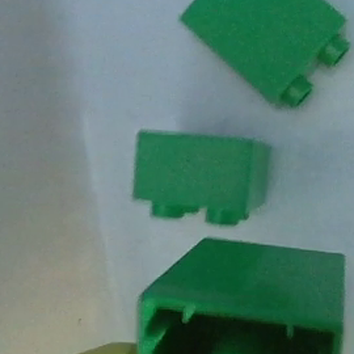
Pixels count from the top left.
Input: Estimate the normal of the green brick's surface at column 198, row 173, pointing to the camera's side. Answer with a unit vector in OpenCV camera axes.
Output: [-0.25, 0.08, -0.96]
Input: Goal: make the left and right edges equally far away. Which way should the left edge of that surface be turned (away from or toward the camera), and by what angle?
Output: Turn it toward the camera by 12 degrees.
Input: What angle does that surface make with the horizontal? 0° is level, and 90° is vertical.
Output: 4 degrees.
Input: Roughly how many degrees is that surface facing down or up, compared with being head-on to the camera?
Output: Down by 4 degrees.
